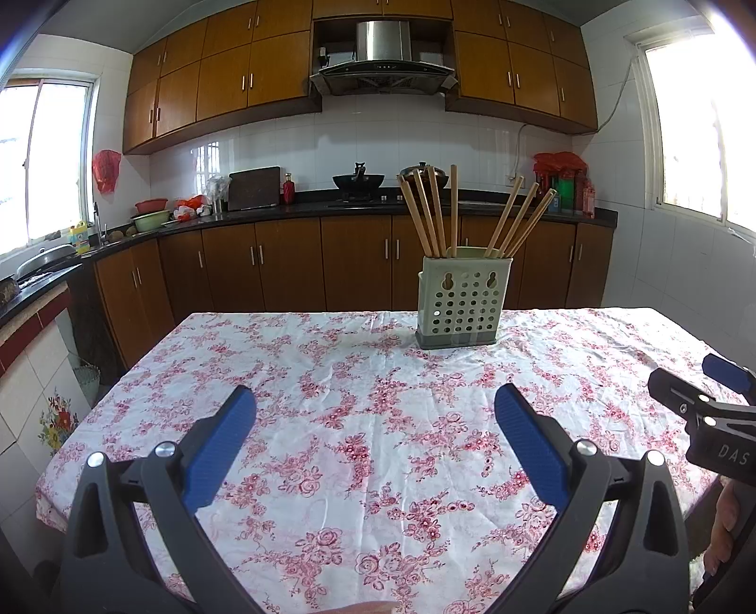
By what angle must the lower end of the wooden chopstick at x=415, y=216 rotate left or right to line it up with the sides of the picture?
Turn it left by 19°.
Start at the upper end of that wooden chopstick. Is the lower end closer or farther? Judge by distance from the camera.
Farther.
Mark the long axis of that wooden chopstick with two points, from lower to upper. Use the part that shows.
x=429, y=257 and x=400, y=175
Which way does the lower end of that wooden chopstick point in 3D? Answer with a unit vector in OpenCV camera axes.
(0.35, 0.64, 0.68)
